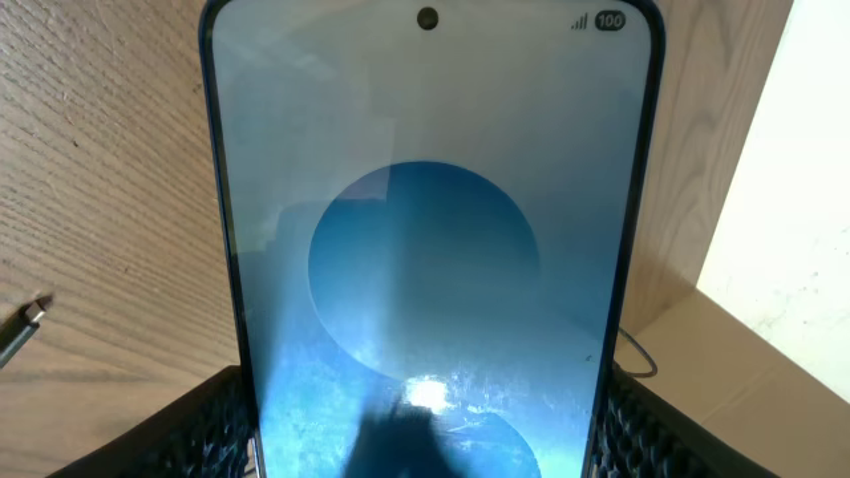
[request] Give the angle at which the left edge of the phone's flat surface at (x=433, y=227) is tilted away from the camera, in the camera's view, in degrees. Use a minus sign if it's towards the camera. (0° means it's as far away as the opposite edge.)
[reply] 1
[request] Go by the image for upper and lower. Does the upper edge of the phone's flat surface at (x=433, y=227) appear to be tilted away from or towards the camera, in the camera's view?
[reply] Towards the camera
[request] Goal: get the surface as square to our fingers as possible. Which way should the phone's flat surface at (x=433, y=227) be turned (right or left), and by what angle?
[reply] Turn it right by 2°
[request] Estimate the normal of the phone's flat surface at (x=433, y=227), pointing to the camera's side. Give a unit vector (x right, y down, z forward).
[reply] (-0.04, 0.31, -0.95)
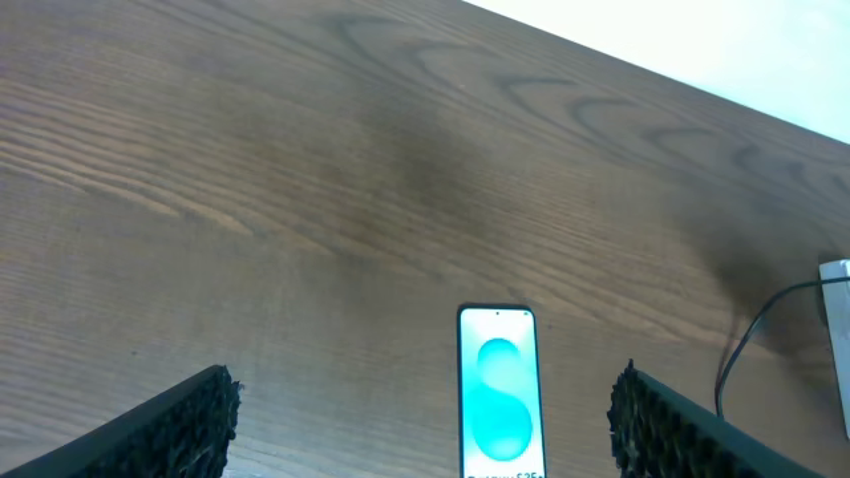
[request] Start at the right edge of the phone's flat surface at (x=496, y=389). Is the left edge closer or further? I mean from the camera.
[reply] Closer
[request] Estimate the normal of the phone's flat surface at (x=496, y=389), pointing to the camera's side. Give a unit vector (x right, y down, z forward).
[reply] (0.19, -0.29, -0.94)
